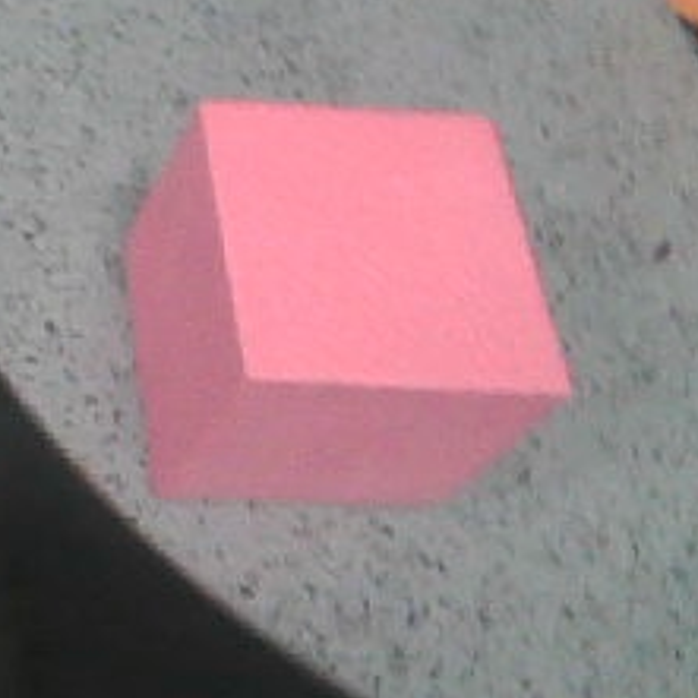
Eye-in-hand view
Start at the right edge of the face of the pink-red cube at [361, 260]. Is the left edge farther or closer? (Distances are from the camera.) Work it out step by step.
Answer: Normal (right, down, forward): (0.35, -0.43, -0.83)
Result: Closer
